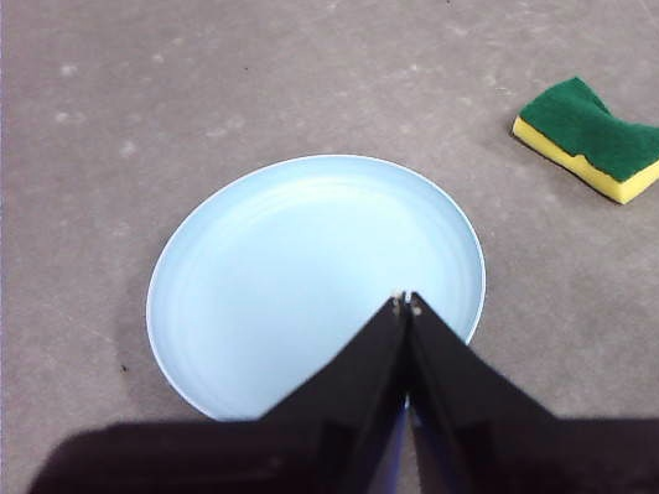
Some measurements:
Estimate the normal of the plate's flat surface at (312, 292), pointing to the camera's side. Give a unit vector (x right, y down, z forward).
x=-0.13, y=-0.59, z=-0.80
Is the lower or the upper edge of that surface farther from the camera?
Upper
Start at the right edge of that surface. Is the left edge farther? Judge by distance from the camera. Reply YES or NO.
YES
